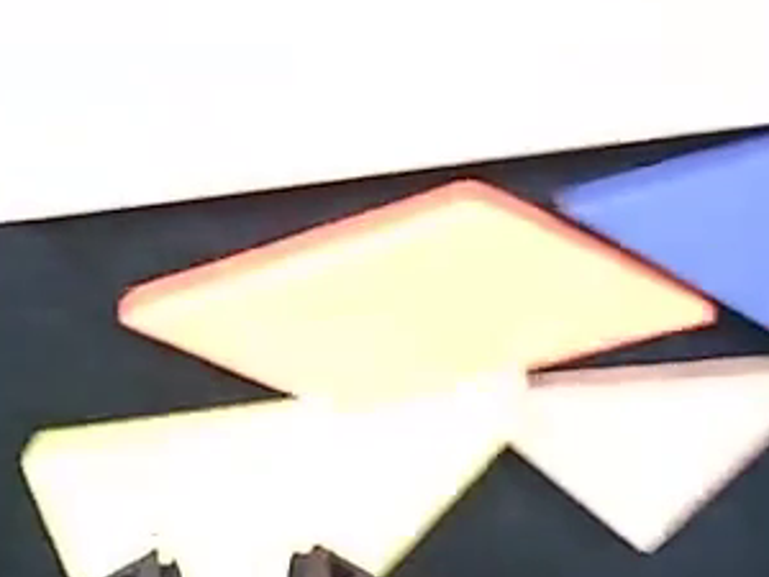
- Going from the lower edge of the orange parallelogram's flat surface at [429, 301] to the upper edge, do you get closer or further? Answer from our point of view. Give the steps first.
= Normal (right, down, forward): x=0.07, y=0.40, z=-0.91
Result: closer
